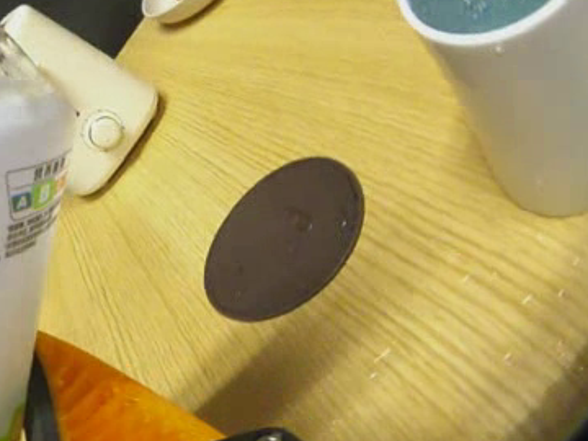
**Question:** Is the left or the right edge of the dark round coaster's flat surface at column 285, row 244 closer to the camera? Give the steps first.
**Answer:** Normal (right, down, forward): x=-0.57, y=-0.49, z=-0.66
Result: Right.

